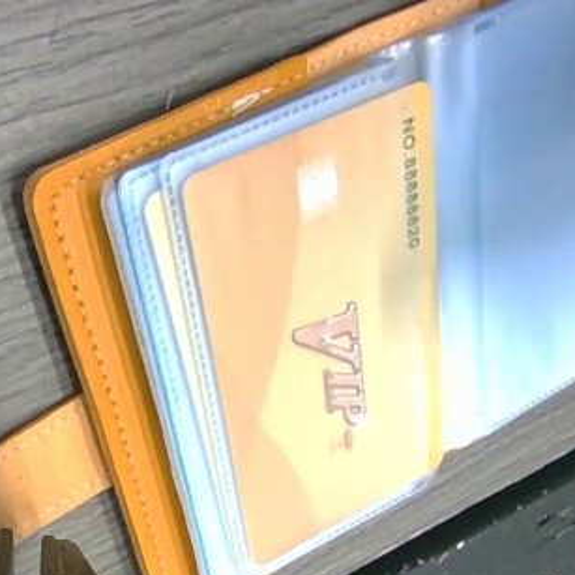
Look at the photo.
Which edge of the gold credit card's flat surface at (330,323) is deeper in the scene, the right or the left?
the right edge
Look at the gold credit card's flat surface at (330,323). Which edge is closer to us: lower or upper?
the upper edge
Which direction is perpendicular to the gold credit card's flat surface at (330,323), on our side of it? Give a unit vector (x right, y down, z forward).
[0.64, 0.21, -0.74]
